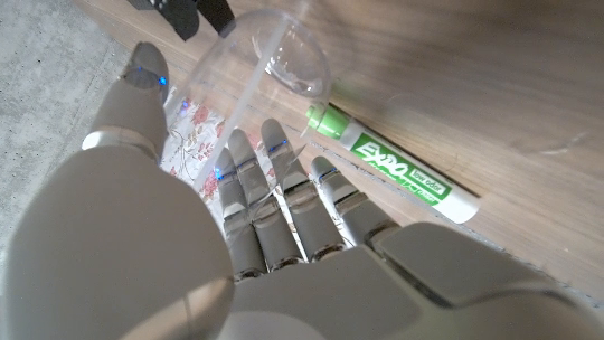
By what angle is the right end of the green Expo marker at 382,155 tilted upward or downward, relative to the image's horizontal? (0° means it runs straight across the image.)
34° downward
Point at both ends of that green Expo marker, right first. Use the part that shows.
472,216 and 310,106
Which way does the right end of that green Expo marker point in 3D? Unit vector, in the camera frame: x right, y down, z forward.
(0.82, 0.57, -0.03)
